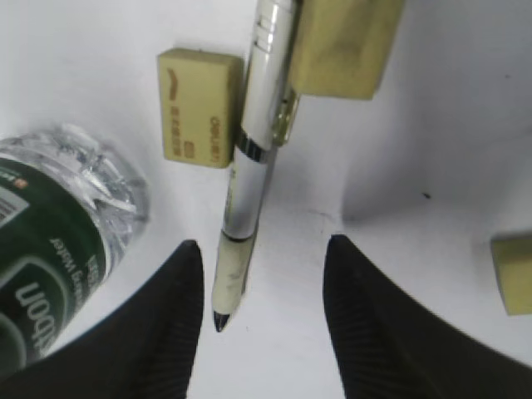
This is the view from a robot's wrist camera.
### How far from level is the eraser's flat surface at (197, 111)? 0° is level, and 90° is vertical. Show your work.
Normal (right, down, forward): [-0.18, 0.51, -0.84]
Up: [-0.22, 0.54, -0.82]
Result: 3°

